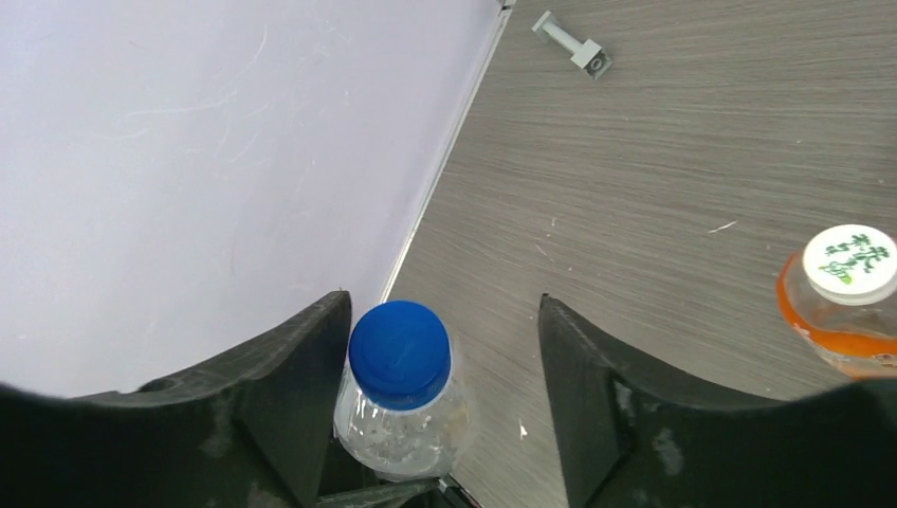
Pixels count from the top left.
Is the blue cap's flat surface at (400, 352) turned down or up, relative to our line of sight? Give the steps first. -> Normal (right, down, forward): [-0.03, -0.49, -0.87]
Result: Up
